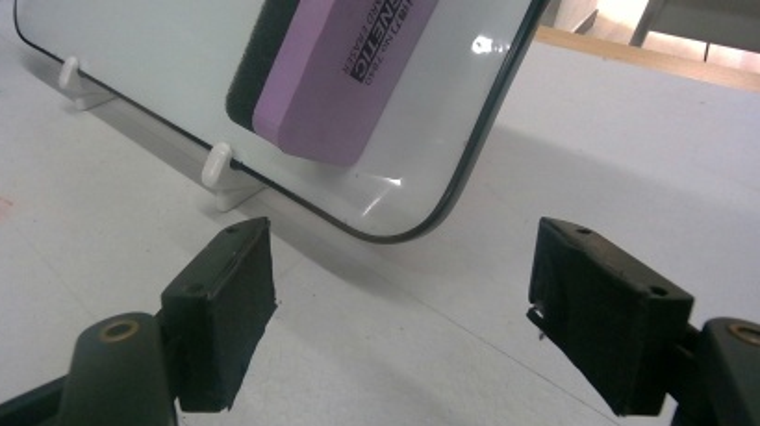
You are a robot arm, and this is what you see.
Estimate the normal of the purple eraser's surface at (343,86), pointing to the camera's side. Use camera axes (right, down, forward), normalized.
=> (0.74, 0.48, -0.46)
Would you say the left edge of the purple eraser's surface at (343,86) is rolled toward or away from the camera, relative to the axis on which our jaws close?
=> toward the camera
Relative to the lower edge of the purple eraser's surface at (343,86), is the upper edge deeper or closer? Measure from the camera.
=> closer
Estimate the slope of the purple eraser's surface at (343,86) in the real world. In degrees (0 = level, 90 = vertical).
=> 89°
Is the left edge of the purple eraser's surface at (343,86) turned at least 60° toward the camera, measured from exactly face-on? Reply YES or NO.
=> NO
